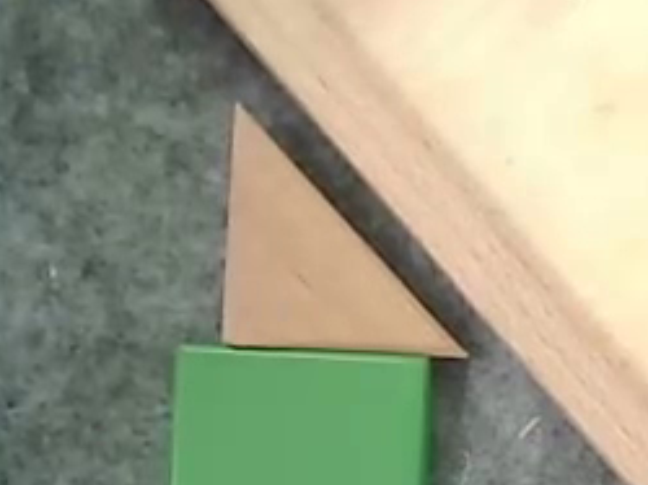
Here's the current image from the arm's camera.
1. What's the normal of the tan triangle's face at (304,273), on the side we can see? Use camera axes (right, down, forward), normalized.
x=-0.14, y=-0.15, z=-0.98
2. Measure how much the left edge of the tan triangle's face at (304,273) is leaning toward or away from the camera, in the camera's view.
away by 9 deg
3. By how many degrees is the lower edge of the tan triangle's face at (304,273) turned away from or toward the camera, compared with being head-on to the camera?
toward by 7 deg
